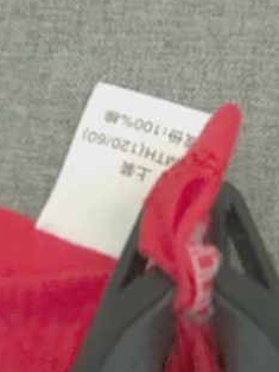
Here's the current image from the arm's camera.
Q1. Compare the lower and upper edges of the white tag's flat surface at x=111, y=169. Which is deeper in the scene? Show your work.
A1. Normal (right, down, forward): x=-0.11, y=-0.37, z=-0.92
Result: upper

